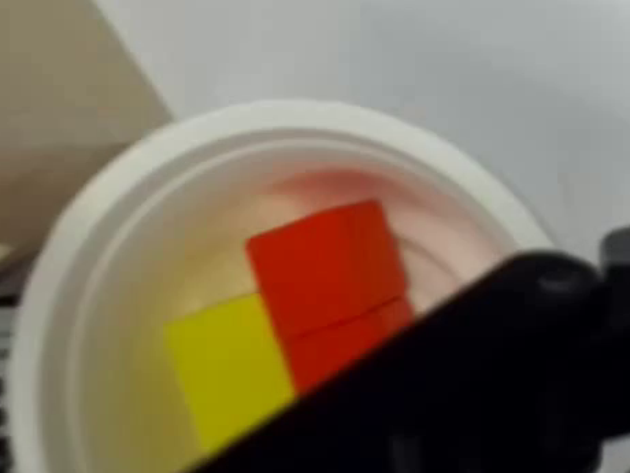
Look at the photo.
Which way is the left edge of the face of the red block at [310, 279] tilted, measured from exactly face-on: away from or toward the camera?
away
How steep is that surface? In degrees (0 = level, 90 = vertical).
15°
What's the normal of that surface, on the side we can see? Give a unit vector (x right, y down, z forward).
(-0.22, -0.12, -0.97)
